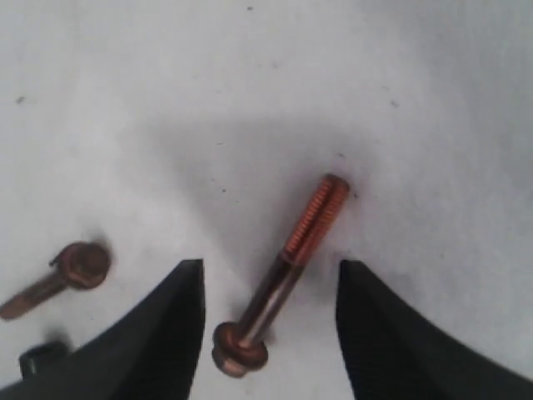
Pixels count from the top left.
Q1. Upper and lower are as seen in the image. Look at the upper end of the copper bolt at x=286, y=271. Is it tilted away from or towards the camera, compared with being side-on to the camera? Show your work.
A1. Ends: upper x=341, y=178; lower x=225, y=373
Axis, lower to upper (right, down, forward): [0.47, -0.84, -0.27]
Result: Towards the camera.

